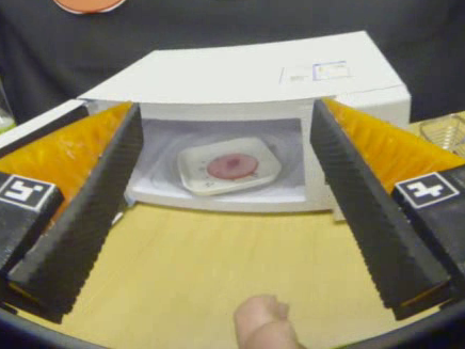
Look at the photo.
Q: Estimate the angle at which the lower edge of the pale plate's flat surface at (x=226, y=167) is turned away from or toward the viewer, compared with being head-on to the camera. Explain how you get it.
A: Normal (right, down, forward): (-0.09, -0.72, -0.69)
Result: 48 degrees toward the viewer
